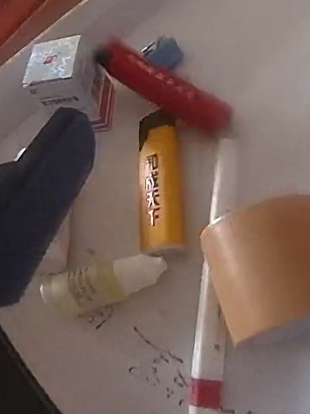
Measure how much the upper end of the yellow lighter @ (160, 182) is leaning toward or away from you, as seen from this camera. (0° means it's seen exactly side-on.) away by 28 degrees
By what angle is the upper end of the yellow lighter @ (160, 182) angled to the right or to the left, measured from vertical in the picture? left by 1 degree
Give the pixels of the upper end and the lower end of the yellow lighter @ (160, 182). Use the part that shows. (160, 109) and (162, 254)
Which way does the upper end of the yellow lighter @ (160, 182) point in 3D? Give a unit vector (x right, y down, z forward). x=0.01, y=-0.91, z=0.41
